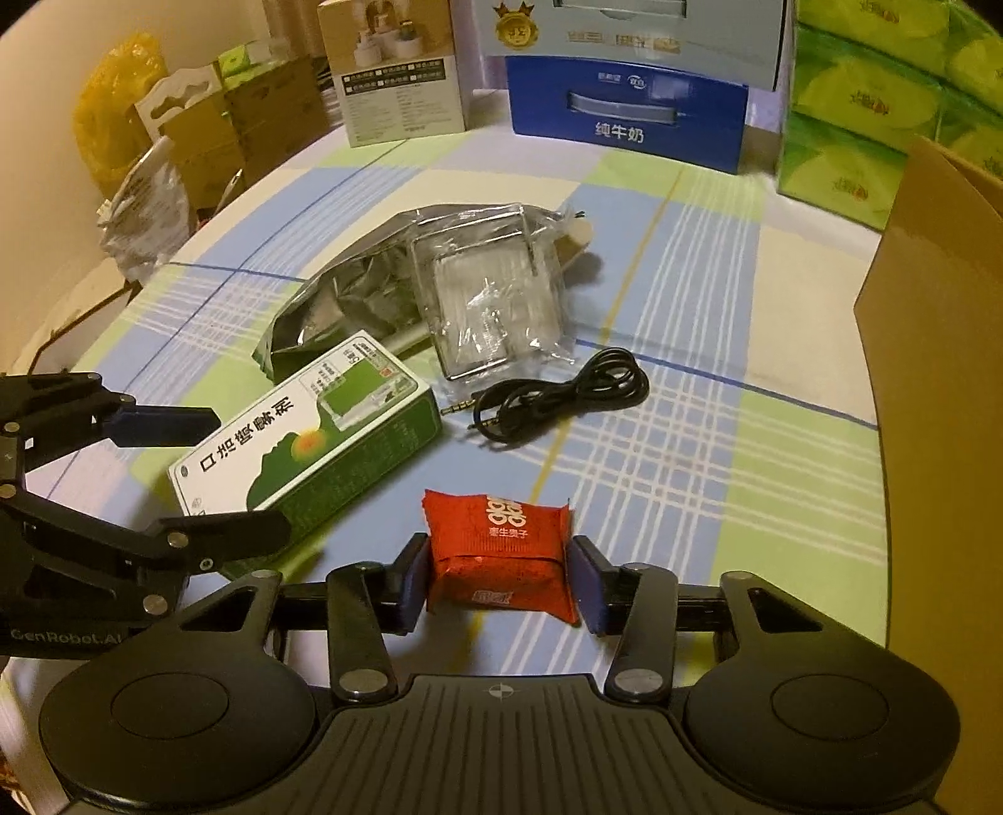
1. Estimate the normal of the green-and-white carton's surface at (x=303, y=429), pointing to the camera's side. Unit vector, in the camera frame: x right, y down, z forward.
(-0.06, -0.63, -0.78)
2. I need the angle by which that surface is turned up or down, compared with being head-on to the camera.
up by 40°
